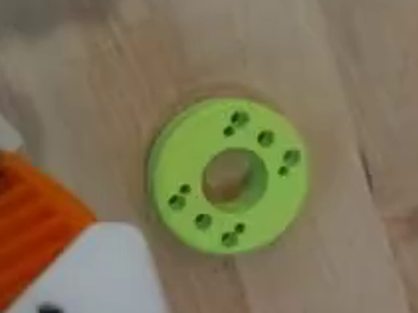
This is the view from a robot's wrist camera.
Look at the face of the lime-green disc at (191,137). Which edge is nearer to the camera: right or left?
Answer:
the left edge
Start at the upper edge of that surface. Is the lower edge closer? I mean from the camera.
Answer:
no
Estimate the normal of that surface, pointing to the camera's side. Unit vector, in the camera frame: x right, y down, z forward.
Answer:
(0.38, 0.21, -0.90)
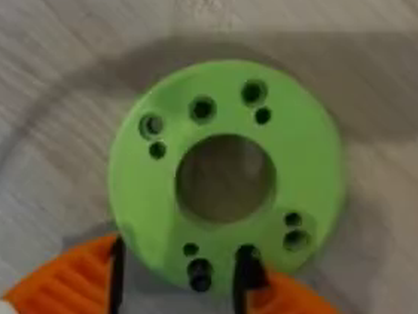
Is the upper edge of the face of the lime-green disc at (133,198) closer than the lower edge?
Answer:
yes
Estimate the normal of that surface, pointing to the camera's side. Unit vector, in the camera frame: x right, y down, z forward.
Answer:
(0.02, 0.11, -0.99)
